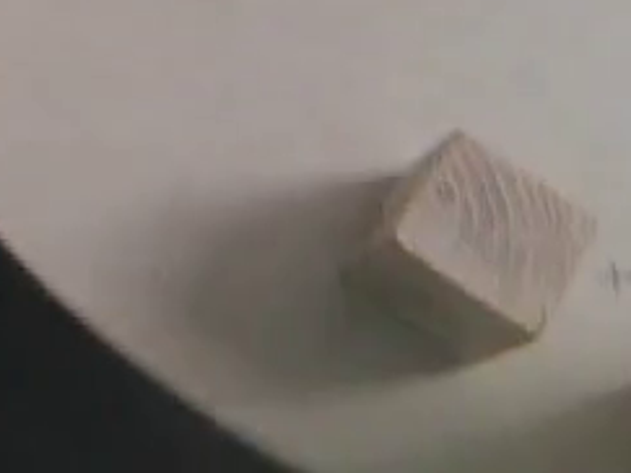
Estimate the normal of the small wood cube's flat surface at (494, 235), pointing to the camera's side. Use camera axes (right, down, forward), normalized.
x=0.28, y=-0.32, z=-0.91
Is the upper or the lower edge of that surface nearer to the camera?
lower
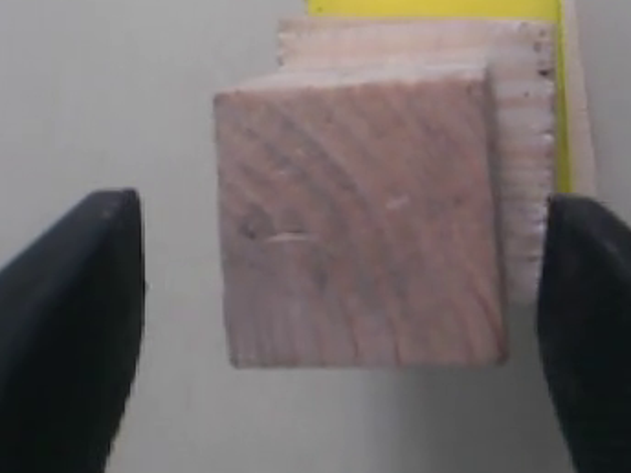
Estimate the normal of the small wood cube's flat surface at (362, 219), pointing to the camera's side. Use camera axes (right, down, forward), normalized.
x=-0.19, y=0.19, z=-0.96
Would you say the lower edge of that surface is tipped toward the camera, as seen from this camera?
no
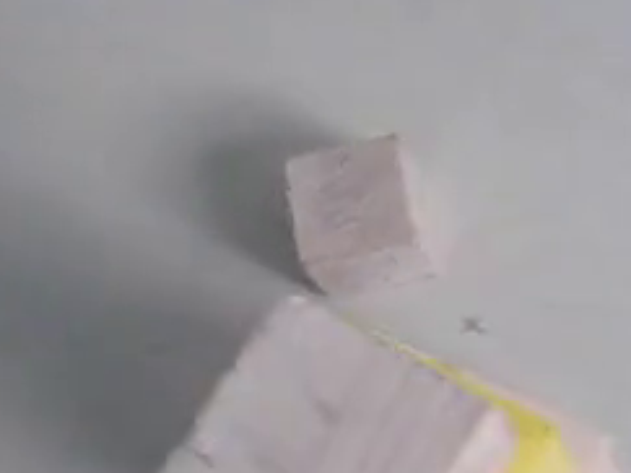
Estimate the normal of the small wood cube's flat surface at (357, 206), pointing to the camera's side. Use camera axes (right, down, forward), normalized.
x=-0.26, y=-0.27, z=-0.93
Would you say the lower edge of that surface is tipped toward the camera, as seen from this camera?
yes
